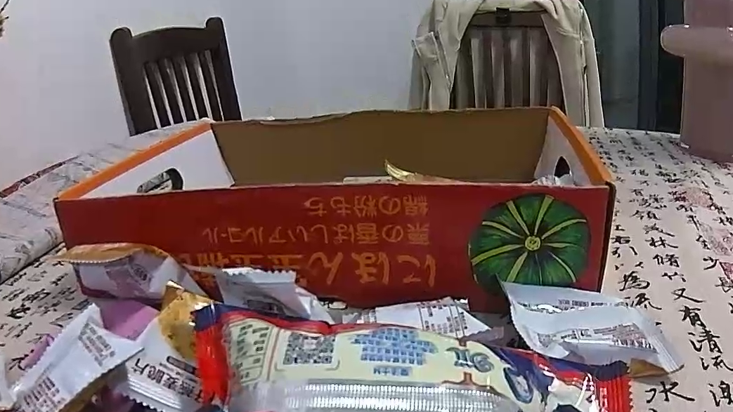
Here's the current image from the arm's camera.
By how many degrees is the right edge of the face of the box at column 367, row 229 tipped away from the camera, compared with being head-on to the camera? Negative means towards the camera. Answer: -13
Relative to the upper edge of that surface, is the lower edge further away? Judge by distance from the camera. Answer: yes
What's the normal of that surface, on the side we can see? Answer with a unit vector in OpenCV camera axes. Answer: x=-0.20, y=0.38, z=-0.90
